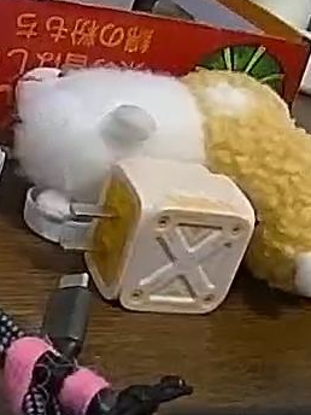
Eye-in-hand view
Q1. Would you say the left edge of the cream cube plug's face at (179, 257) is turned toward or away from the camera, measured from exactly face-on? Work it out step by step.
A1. Normal (right, down, forward): x=0.38, y=0.50, z=-0.78
Result: Toward

